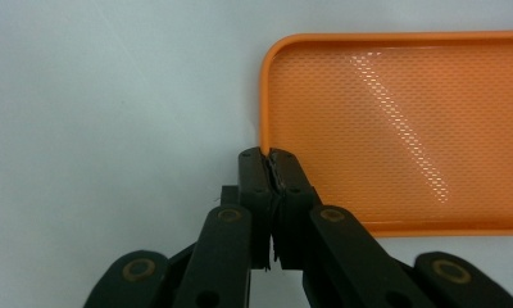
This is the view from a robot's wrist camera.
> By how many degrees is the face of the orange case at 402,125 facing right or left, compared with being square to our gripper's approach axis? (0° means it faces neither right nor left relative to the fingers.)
0°
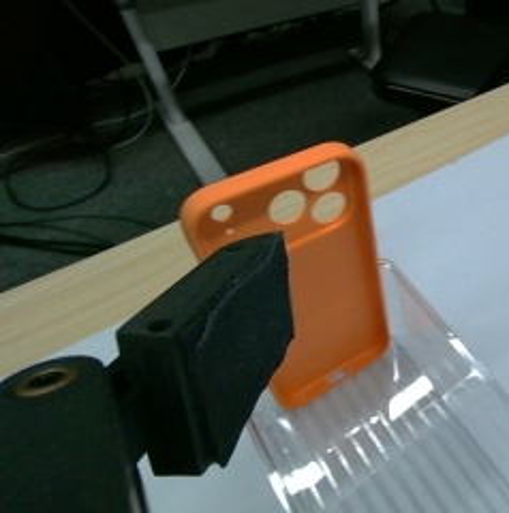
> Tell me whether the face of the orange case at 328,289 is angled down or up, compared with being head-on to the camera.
down
